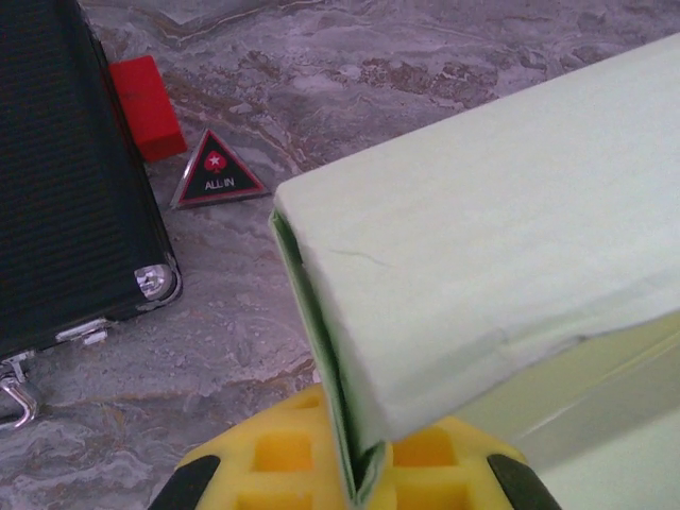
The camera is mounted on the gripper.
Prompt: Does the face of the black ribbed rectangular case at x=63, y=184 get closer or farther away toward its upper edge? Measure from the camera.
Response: Farther away

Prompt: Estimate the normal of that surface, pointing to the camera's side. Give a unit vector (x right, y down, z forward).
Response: [0.16, -0.20, -0.97]

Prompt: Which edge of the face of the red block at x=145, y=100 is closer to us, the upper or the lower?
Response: The lower edge

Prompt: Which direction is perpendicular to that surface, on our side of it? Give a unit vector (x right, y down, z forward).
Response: [0.18, -0.20, -0.96]

